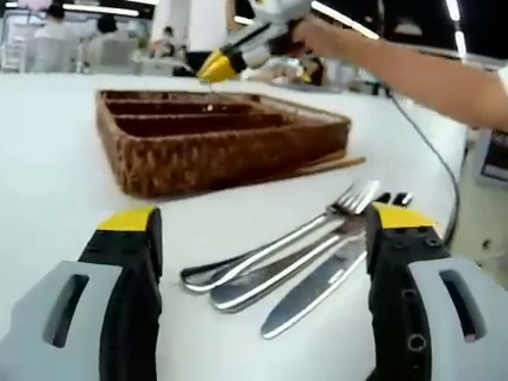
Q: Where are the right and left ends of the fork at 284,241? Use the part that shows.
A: 378,181 and 184,285
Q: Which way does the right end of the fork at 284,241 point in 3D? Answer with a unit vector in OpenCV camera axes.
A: [0.75, -0.23, 0.62]
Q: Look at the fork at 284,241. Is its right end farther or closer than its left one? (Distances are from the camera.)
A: Farther.
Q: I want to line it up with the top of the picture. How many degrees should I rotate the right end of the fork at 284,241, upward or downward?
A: Turn it downward by 28 degrees.
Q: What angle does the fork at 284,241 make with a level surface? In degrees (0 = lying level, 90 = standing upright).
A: 0 degrees.
